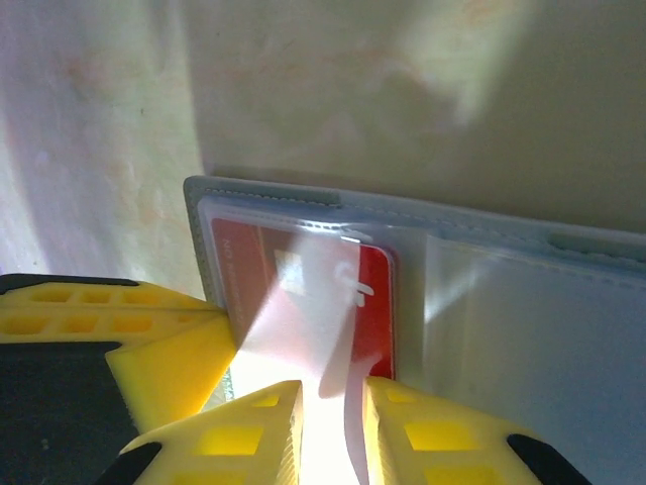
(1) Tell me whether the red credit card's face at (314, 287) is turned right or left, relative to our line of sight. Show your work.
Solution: Normal (right, down, forward): (-0.59, 0.34, -0.73)
Result: left
